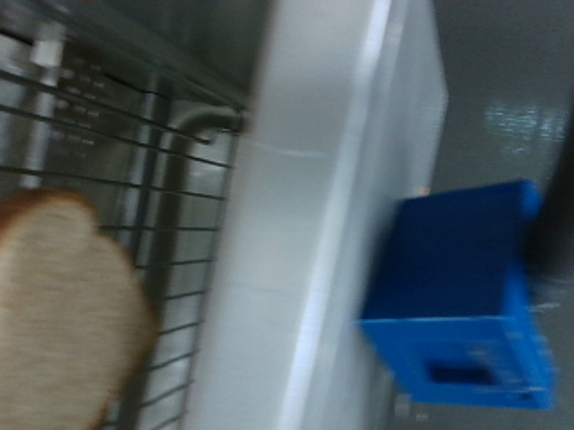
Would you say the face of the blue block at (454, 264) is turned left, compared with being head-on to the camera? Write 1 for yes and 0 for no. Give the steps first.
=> Normal (right, down, forward): [-0.50, -0.75, -0.43]
Result: 1
